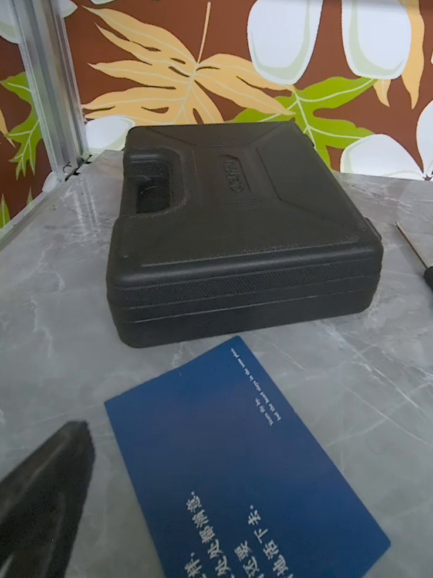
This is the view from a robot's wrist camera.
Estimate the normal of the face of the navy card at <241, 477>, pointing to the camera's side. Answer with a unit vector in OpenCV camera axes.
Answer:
(-0.04, -0.73, -0.68)
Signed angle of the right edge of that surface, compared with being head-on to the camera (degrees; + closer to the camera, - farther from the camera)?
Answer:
0
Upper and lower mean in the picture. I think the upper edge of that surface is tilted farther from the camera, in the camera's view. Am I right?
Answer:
yes
